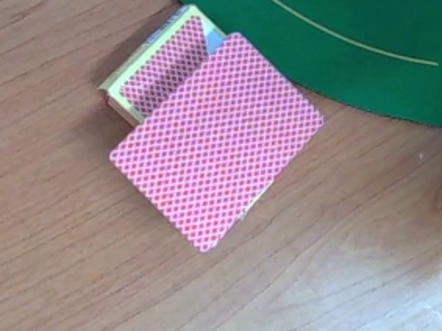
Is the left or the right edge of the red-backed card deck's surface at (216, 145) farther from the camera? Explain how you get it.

Normal (right, down, forward): x=0.23, y=-0.06, z=-0.97
Result: The right edge

